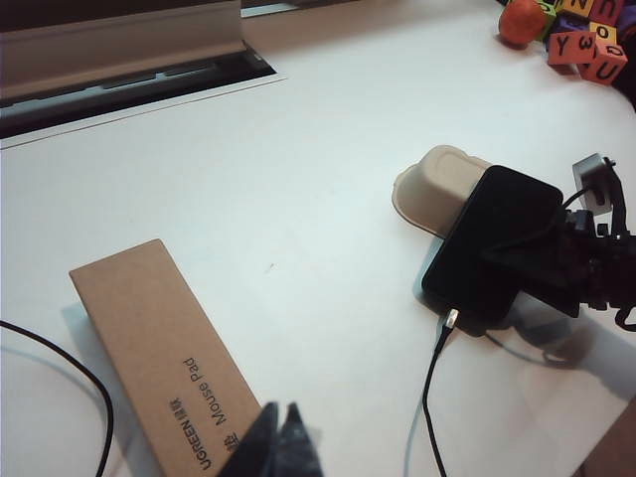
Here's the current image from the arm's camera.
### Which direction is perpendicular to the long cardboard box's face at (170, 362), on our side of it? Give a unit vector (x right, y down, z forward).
(0.17, -0.60, -0.78)

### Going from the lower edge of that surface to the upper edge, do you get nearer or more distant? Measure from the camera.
More distant

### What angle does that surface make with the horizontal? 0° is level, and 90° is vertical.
1 degree

